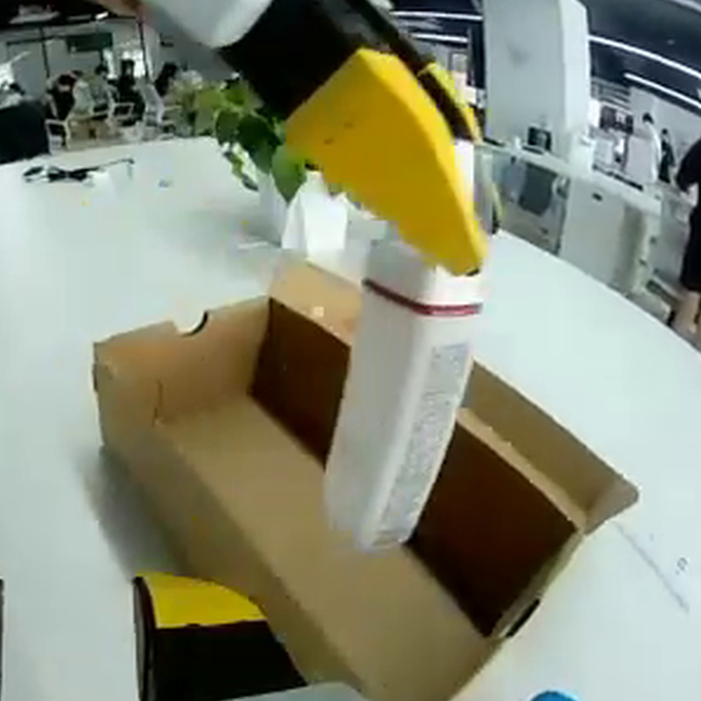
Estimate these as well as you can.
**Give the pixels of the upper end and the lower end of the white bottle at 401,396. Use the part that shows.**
428,241 and 352,546

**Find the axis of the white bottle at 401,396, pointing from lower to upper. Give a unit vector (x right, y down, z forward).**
(0.17, -0.91, -0.37)

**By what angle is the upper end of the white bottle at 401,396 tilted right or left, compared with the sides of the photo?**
14 degrees right

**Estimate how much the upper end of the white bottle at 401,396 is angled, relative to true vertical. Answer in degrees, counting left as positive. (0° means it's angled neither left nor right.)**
2

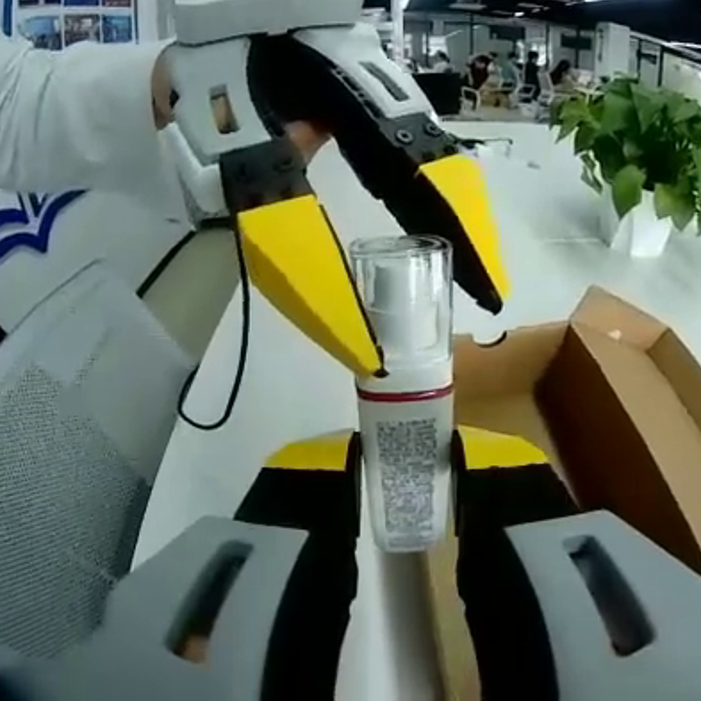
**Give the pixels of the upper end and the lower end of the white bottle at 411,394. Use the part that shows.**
413,236 and 408,550

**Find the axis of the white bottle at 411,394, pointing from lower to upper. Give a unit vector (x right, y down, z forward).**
(-0.02, -0.95, -0.31)

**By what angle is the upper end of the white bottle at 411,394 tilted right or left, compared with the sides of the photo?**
1 degree right

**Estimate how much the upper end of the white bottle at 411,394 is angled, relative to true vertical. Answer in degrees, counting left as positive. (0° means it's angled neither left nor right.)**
-1

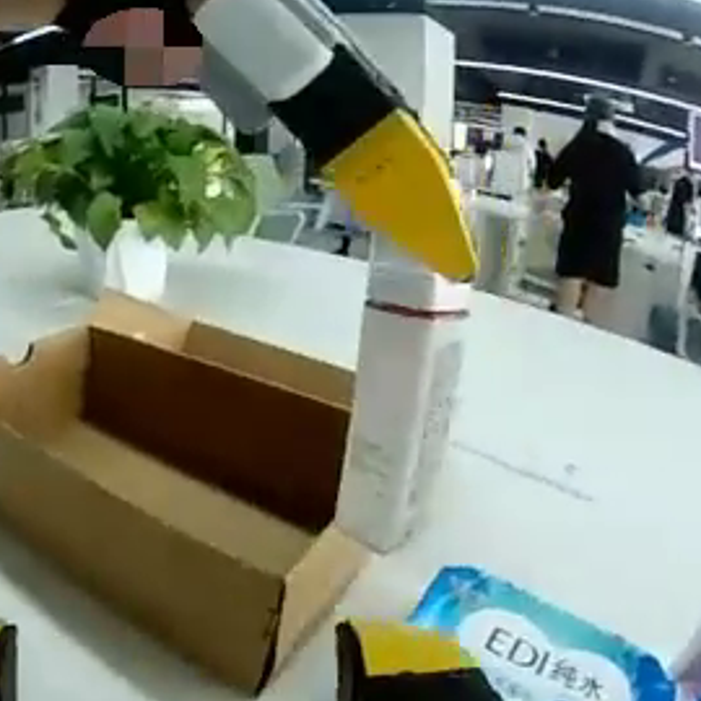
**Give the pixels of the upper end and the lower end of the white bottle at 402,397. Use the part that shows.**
417,241 and 374,551

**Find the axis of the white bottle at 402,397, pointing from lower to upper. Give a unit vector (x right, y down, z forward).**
(0.10, -0.97, -0.22)

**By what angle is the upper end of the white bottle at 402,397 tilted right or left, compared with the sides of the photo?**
8 degrees right

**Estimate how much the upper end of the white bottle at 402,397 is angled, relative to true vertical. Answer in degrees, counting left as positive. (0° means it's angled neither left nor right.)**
3

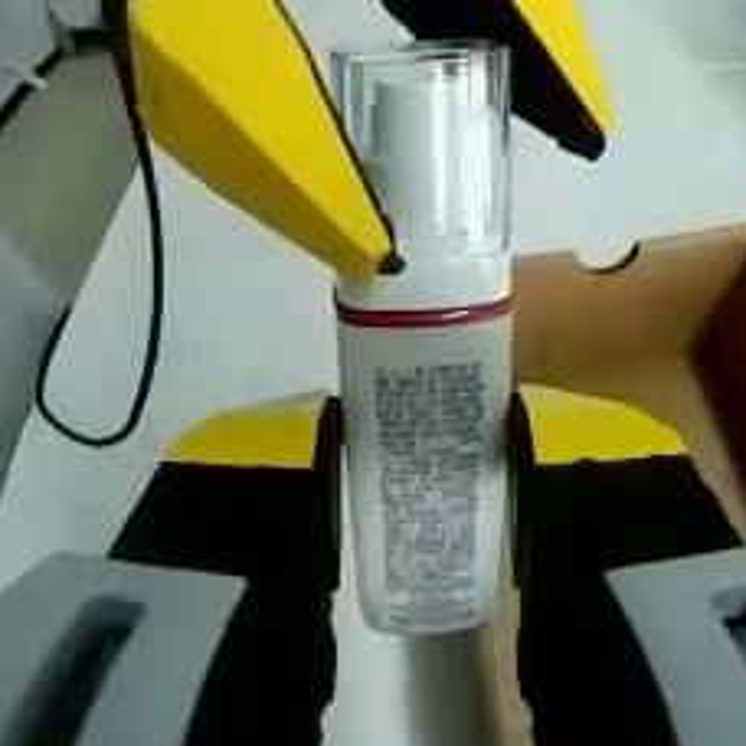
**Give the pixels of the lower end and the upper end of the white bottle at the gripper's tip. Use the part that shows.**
414,633 and 450,43

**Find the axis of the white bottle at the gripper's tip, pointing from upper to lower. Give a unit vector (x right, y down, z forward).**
(-0.05, 0.96, 0.26)

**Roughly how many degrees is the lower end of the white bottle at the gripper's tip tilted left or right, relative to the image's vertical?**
3 degrees left

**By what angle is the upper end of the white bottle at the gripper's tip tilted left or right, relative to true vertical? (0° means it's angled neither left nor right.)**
8 degrees right

